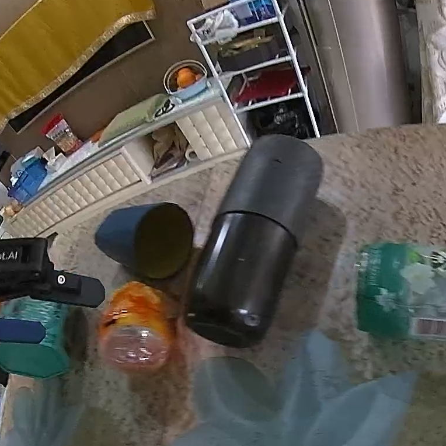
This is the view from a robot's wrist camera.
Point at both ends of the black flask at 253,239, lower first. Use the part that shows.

218,343 and 294,138

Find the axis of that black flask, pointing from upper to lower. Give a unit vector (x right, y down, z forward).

[-0.32, 0.83, -0.45]

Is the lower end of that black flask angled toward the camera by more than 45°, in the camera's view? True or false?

False.

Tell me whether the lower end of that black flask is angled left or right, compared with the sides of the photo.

Left.

